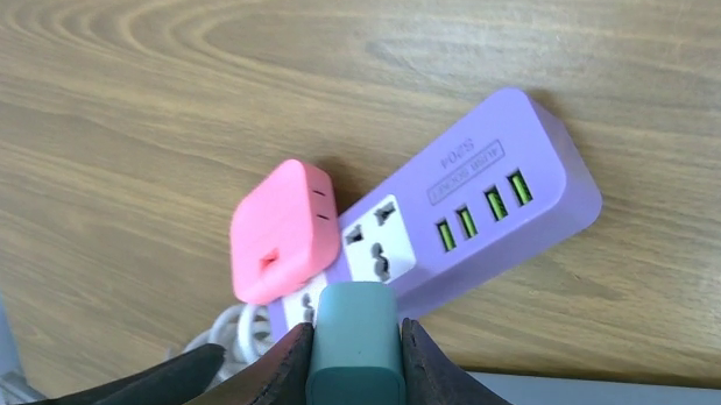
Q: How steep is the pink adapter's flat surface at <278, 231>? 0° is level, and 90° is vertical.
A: 31°.
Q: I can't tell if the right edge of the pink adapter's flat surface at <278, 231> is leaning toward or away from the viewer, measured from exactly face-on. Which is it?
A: Toward.
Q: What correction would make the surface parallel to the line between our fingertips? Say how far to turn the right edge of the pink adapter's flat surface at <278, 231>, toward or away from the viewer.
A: Turn it 40° away from the viewer.
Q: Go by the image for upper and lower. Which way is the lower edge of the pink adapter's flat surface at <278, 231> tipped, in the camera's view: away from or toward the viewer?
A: Toward.
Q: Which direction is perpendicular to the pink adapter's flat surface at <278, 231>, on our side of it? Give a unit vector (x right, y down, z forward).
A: x=-0.67, y=-0.23, z=-0.71
